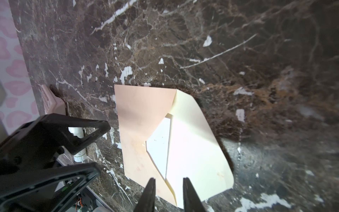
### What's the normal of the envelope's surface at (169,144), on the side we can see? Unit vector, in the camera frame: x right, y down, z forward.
[-0.50, 0.23, -0.84]

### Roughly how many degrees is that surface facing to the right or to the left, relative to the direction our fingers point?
32° to the left

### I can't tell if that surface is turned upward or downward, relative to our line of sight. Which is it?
Downward

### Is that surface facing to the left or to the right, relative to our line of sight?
To the left

